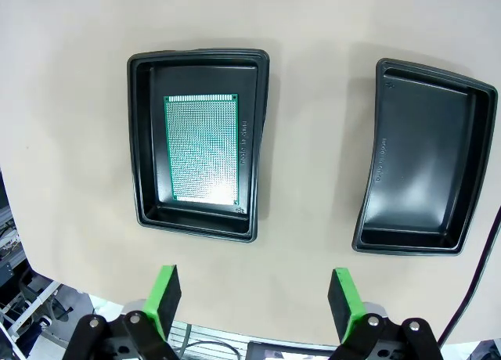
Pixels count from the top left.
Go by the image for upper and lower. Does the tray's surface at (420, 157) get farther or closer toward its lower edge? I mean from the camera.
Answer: Farther
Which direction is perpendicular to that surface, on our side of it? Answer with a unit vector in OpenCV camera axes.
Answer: [-0.17, 0.33, -0.93]
